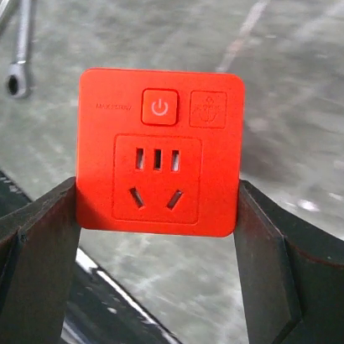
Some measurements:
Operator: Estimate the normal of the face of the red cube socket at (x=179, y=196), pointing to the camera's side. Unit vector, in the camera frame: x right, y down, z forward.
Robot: (-0.06, 0.15, -0.99)
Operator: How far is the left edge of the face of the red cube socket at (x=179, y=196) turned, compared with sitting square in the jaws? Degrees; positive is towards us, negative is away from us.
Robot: -3
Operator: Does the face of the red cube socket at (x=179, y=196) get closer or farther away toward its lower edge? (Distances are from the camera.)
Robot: Farther away.
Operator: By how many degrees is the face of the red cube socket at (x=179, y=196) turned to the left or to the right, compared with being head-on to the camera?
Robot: To the left by 2 degrees.
